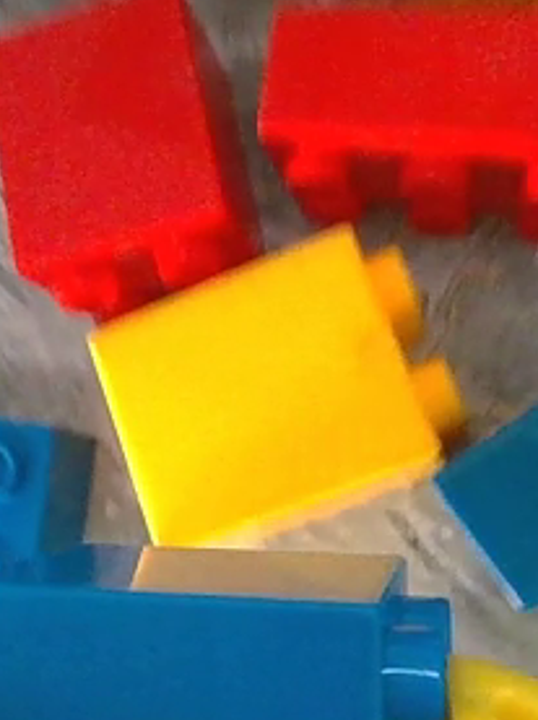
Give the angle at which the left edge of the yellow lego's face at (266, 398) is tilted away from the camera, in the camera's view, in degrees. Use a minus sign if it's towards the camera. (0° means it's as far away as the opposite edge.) 11
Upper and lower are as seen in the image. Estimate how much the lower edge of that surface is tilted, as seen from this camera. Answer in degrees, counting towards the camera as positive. 7
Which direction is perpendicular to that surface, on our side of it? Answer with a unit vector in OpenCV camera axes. x=-0.19, y=-0.16, z=-0.97
